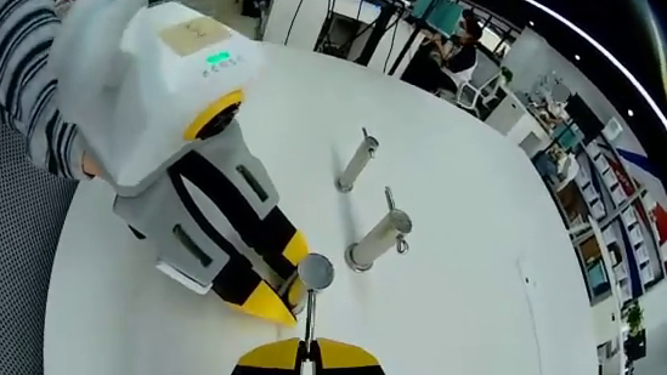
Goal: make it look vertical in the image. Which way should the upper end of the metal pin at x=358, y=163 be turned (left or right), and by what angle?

Turn it left by 34°.

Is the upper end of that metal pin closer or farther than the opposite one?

Closer.

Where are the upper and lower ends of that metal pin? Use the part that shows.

x=376, y=136 and x=339, y=190

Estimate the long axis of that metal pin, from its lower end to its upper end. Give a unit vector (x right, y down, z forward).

x=0.39, y=-0.61, z=-0.69

